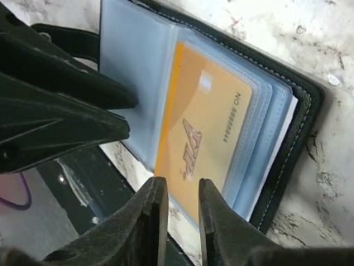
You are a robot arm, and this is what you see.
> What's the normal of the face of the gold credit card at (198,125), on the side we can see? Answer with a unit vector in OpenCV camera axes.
x=-0.79, y=0.19, z=-0.59
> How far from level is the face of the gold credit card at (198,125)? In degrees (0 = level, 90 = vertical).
3°
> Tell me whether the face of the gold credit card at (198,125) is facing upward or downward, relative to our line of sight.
Down
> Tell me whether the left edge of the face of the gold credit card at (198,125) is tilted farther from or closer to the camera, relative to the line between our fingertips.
Farther
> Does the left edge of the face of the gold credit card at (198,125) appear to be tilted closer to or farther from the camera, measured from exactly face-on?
Farther
